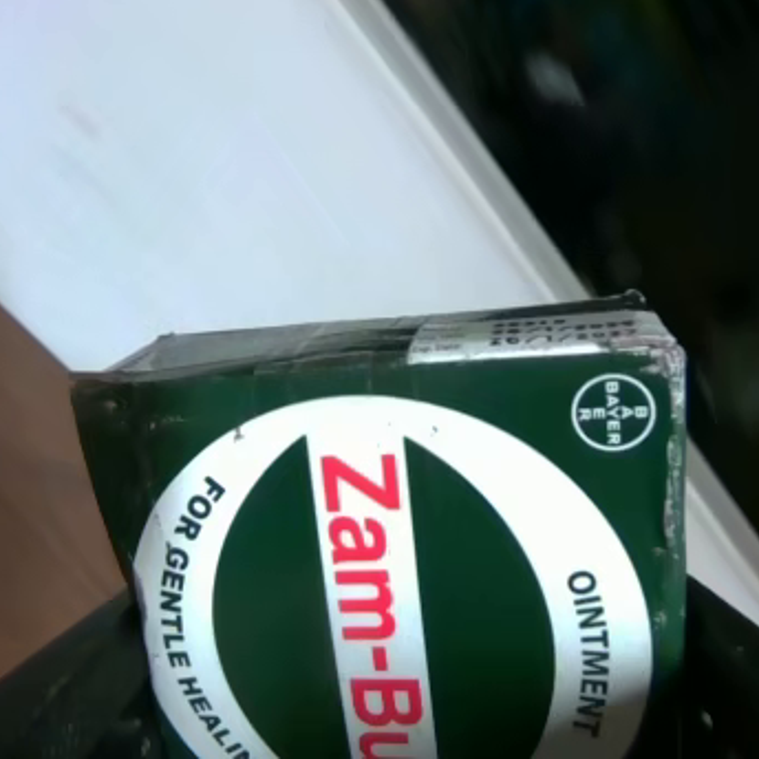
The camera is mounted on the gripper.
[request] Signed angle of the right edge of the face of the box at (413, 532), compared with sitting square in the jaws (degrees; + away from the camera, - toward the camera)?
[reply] -6
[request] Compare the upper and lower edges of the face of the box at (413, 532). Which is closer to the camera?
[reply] The upper edge.
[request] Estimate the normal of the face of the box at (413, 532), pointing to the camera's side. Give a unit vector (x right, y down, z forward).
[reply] x=-0.13, y=0.23, z=-0.96
